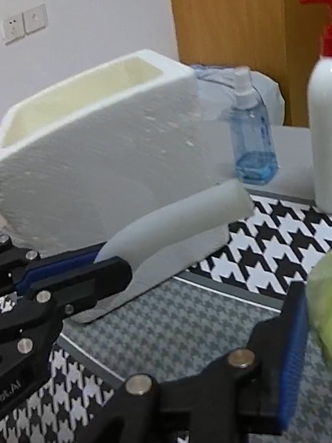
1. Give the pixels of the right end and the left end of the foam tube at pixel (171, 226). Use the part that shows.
(248, 192) and (95, 261)
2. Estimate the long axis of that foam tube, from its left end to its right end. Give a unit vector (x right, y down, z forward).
(0.81, -0.36, -0.47)
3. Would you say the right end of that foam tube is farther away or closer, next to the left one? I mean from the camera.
closer
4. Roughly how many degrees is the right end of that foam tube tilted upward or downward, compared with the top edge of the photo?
24° upward
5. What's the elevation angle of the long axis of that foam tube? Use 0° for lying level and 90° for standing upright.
16°
